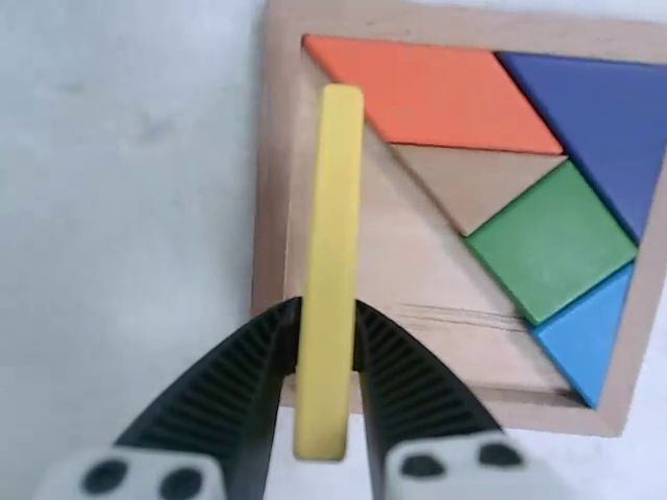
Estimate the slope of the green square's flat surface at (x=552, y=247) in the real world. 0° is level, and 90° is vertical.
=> 3°
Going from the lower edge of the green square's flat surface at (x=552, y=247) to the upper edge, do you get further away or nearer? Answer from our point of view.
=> Nearer
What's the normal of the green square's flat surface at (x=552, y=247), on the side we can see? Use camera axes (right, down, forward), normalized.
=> [-0.07, 0.23, -0.97]
